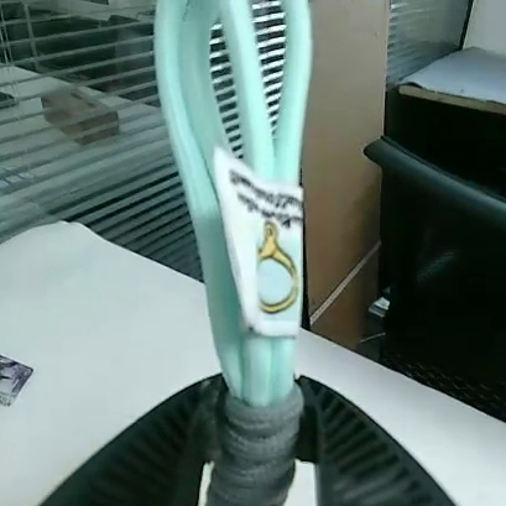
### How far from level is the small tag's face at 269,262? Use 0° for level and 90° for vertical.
64 deg

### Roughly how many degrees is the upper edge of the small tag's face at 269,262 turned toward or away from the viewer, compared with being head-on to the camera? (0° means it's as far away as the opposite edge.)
3 deg toward the viewer

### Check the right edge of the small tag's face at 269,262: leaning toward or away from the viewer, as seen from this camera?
Away from the viewer

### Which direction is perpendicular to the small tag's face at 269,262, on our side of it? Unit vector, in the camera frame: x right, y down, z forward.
x=0.56, y=0.02, z=-0.83

